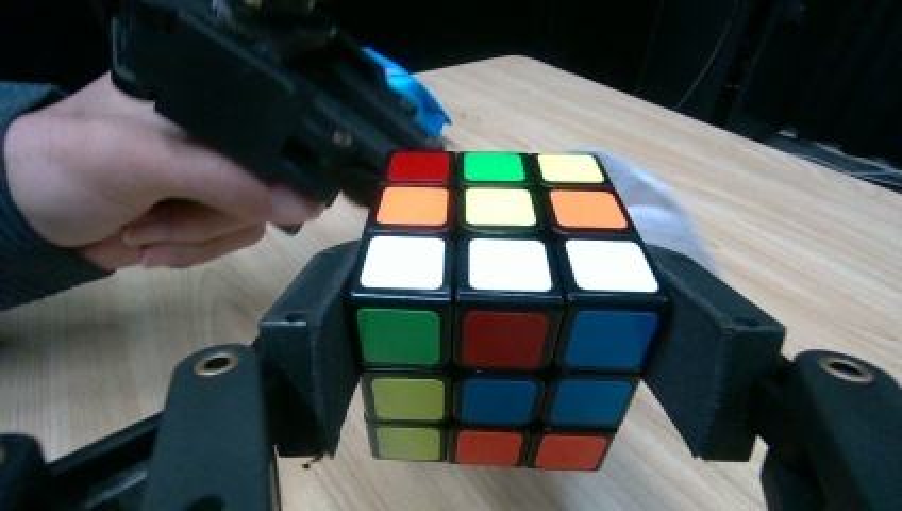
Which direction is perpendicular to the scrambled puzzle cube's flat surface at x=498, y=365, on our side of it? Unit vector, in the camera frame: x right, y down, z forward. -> x=-0.01, y=0.59, z=-0.81
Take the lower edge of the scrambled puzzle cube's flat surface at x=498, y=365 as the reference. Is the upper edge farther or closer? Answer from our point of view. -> closer
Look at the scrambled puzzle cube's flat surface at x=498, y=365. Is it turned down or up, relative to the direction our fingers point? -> down
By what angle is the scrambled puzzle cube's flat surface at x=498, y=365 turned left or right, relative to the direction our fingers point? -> left by 1°
